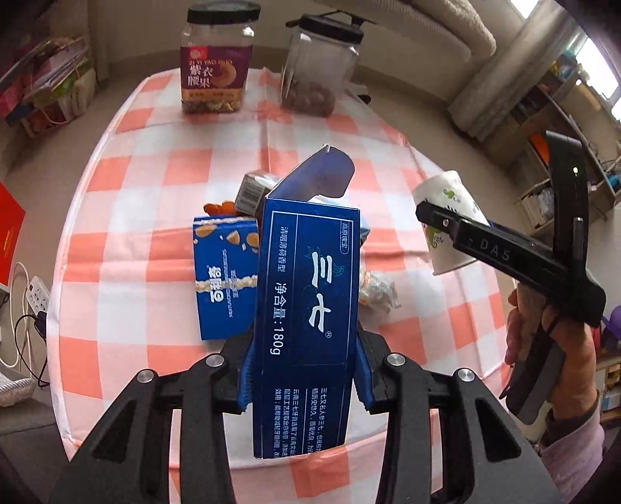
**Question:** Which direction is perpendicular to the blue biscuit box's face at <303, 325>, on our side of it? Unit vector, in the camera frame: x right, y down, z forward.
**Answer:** x=0.18, y=-0.12, z=-0.98

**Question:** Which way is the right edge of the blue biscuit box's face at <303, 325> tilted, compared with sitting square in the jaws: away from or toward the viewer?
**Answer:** Away

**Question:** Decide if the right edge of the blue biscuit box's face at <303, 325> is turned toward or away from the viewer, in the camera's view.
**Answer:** Away

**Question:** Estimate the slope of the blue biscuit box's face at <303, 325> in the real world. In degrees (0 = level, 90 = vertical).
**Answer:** 17°

